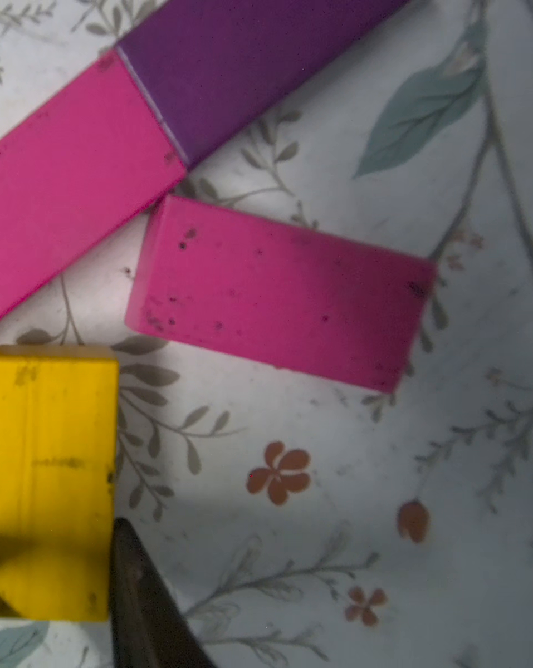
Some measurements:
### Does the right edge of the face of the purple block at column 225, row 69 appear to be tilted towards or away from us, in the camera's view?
Away.

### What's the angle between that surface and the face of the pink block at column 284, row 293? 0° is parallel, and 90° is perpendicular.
3°.

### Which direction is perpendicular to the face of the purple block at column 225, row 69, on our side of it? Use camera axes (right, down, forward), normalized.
[0.46, 0.12, -0.88]

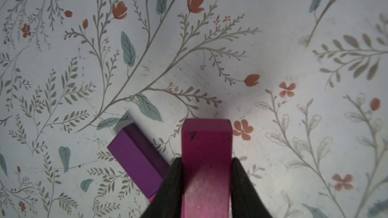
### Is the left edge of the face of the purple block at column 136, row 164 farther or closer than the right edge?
Farther.

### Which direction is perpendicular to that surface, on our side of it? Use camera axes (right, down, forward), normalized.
[-0.34, 0.27, -0.90]

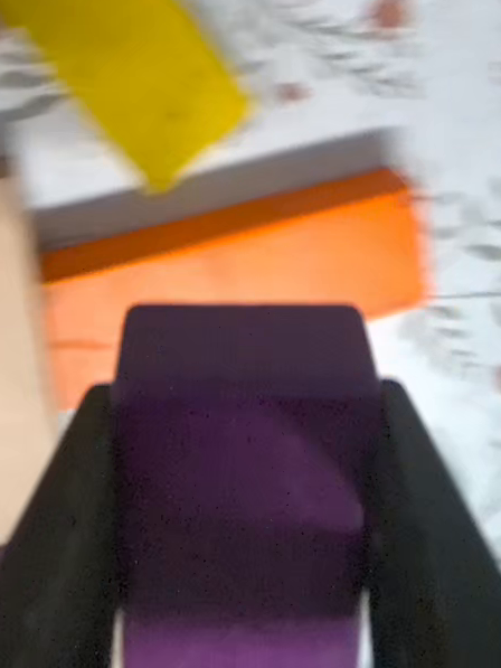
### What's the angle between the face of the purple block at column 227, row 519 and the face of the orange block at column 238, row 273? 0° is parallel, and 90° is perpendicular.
11°.

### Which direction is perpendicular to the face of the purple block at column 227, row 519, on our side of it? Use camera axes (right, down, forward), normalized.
[0.07, 0.56, -0.83]

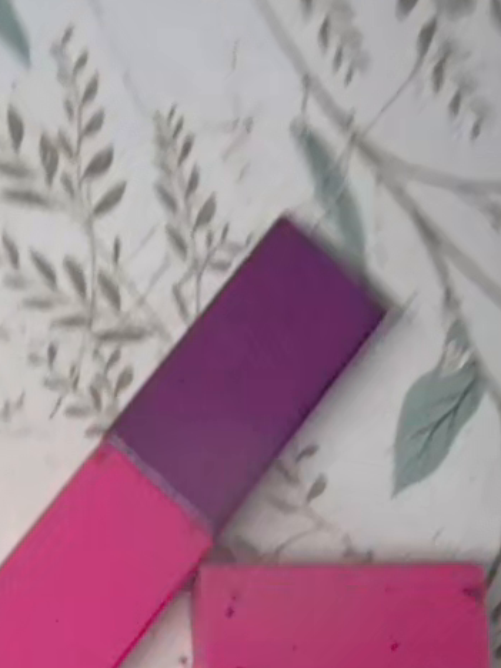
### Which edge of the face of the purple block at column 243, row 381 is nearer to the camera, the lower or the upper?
Lower.

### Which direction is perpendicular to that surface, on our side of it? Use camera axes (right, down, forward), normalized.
[0.19, -0.44, -0.88]

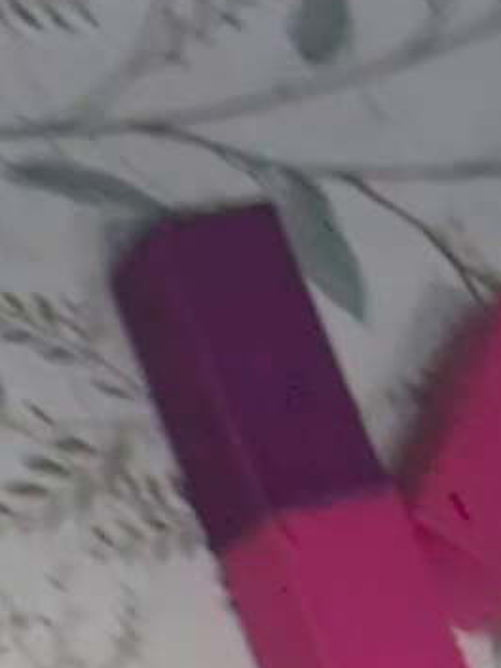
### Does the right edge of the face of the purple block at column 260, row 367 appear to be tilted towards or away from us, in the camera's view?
Away.

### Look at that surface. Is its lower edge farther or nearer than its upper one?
Nearer.

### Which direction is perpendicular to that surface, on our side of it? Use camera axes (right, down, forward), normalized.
[0.51, -0.55, -0.66]

